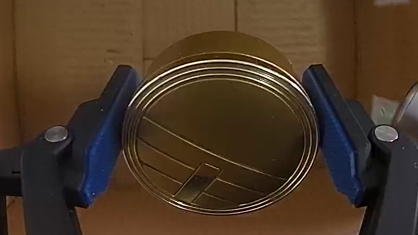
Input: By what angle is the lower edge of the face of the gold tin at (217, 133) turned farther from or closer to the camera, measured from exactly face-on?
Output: 30 deg farther
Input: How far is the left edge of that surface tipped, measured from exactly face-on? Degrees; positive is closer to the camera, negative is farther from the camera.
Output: -2
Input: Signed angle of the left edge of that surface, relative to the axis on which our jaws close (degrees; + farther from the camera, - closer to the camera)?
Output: 2
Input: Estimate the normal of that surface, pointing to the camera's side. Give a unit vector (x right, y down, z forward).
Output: (-0.05, 0.45, -0.89)
